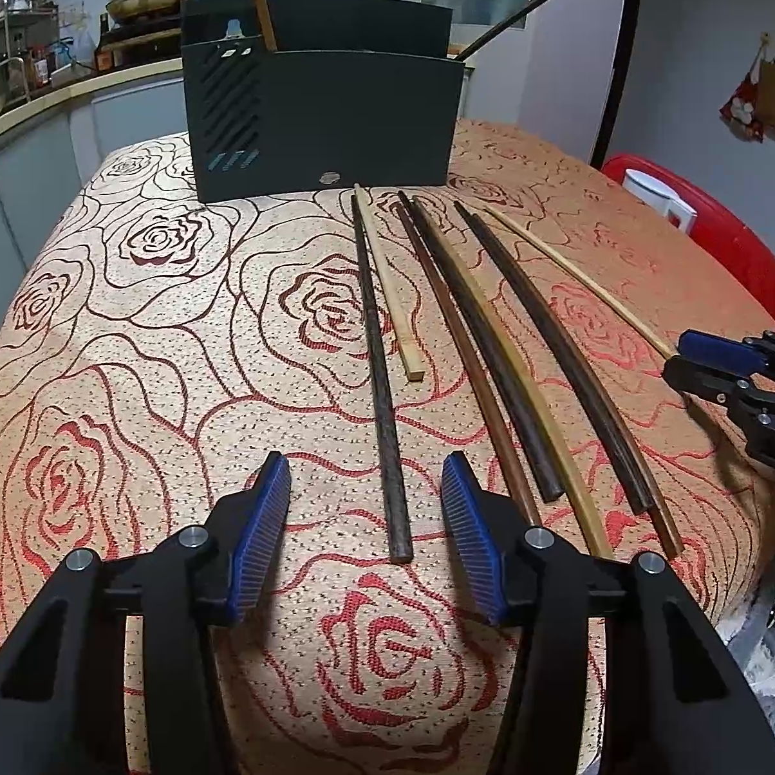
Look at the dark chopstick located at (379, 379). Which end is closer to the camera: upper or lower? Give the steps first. Ends: lower (402, 563); upper (354, 194)
Axis, upper to lower (right, down, forward): [0.11, 0.77, -0.63]
Result: lower
